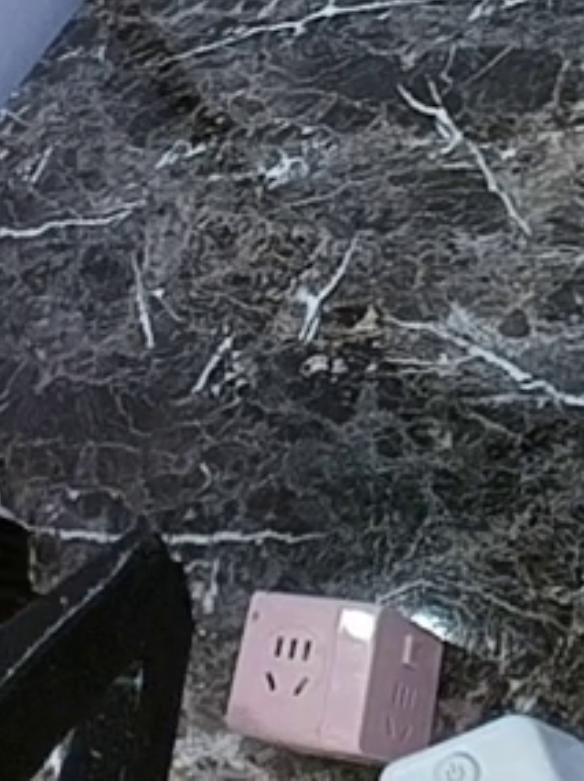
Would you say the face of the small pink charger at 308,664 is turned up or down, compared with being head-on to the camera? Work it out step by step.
Normal (right, down, forward): (-0.50, -0.48, -0.72)
Result: up
